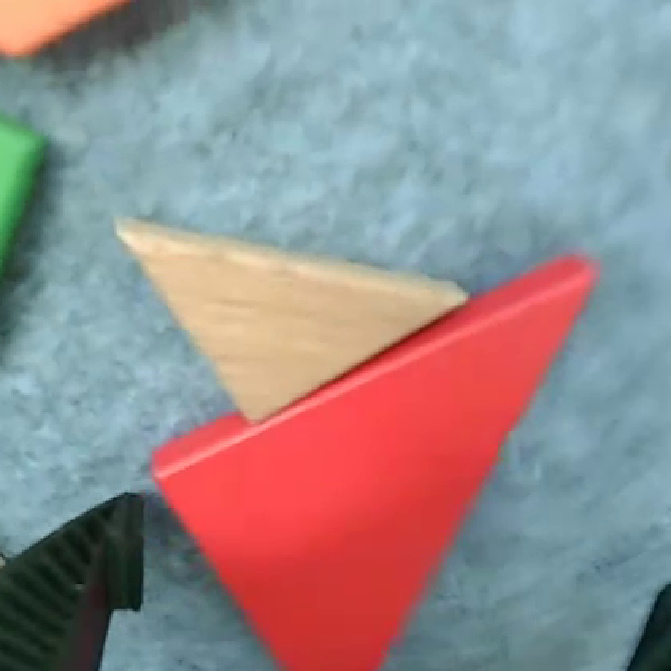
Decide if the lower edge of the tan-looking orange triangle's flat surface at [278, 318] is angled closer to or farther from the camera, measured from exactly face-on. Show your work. Normal (right, down, forward): (0.20, 0.38, -0.91)
Result: farther
